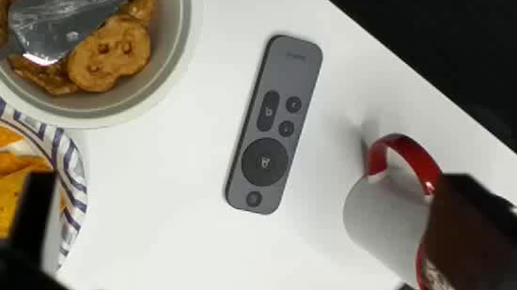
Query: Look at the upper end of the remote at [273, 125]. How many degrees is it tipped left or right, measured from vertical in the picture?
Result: 15° right.
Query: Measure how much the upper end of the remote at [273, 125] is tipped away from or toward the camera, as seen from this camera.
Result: 4° toward the camera.
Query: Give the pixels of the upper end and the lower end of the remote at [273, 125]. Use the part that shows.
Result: [297, 36] and [249, 213]
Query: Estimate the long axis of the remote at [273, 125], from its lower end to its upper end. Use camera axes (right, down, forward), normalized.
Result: (0.25, -0.96, -0.11)
